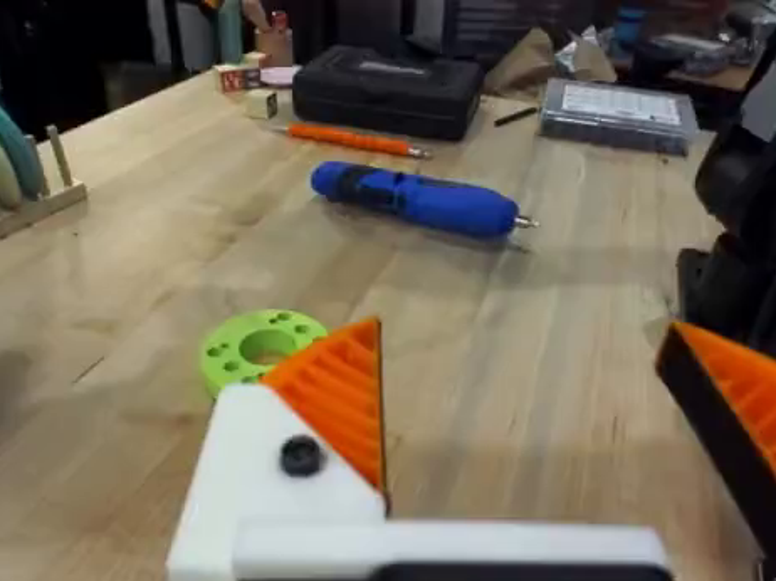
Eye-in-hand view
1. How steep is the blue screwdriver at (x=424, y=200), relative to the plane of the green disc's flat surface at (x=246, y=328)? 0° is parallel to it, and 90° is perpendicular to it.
0 degrees
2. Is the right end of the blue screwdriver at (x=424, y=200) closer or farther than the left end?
closer
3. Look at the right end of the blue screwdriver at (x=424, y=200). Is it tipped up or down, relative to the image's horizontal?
down
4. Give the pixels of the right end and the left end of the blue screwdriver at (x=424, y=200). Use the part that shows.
(x=537, y=227) and (x=312, y=173)
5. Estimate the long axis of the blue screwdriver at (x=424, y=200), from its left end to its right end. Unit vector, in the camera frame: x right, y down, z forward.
x=0.91, y=0.27, z=-0.33
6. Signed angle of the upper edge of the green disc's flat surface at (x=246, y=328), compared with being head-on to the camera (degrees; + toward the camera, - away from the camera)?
-53
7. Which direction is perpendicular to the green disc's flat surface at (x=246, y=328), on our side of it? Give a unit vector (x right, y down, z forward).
x=0.03, y=-0.83, z=-0.56
